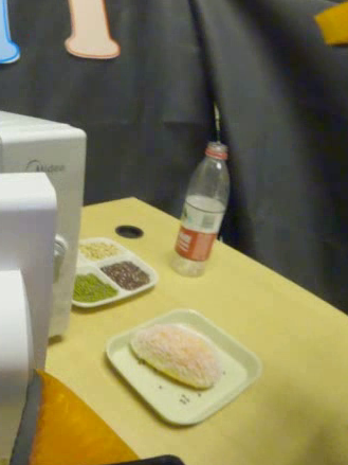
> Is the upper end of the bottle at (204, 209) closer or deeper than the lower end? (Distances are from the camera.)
Closer.
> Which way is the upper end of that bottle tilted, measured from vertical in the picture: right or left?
Right.
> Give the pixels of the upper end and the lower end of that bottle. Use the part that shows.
(217, 142) and (184, 275)
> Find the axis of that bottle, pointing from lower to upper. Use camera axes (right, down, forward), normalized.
x=0.21, y=-0.90, z=-0.37
